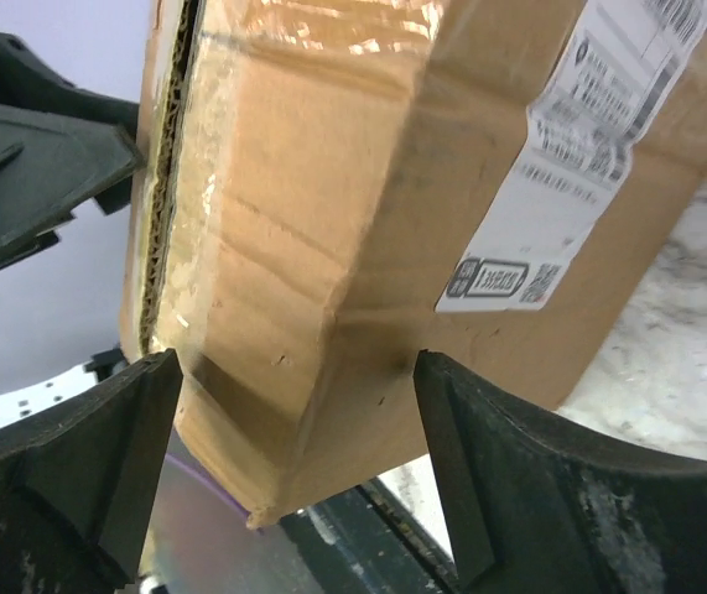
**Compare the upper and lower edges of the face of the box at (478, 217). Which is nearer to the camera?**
Upper

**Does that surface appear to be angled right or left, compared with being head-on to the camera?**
Right

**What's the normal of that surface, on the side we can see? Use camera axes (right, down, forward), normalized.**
(0.63, 0.49, -0.61)

